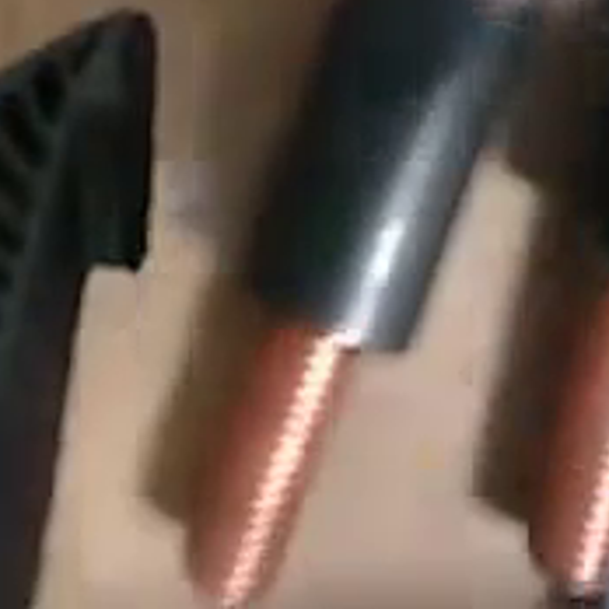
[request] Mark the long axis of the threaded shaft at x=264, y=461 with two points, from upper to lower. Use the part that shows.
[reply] x=316, y=329 and x=209, y=601
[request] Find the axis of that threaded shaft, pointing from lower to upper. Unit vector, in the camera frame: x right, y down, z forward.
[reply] x=0.37, y=-0.90, z=-0.24
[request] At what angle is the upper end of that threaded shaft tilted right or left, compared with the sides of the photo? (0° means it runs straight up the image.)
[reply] 21° right
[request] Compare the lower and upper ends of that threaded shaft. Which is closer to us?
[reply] the upper end
